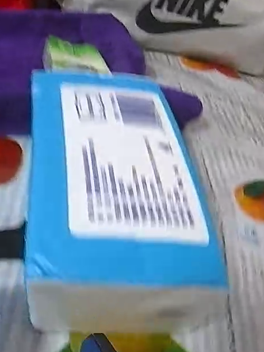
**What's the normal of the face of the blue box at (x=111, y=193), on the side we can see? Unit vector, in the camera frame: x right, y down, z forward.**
[0.20, -0.70, -0.69]

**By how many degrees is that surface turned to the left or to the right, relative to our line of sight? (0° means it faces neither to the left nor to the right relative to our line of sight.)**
to the right by 13°

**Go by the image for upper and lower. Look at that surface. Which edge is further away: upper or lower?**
the upper edge

